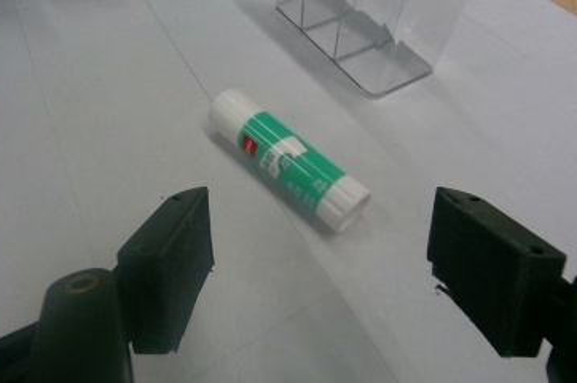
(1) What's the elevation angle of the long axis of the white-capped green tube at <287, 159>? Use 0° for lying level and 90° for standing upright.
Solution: 0 degrees
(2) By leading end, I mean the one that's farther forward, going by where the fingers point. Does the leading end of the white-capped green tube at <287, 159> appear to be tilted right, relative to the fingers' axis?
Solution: no
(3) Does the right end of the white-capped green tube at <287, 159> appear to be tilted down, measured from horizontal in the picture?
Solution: yes
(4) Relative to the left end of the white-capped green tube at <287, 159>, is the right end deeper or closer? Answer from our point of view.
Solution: closer
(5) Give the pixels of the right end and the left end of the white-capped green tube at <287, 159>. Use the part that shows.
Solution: <358, 215> and <214, 101>
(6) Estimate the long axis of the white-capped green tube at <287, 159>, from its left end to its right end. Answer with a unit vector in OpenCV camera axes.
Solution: [0.72, 0.60, -0.35]
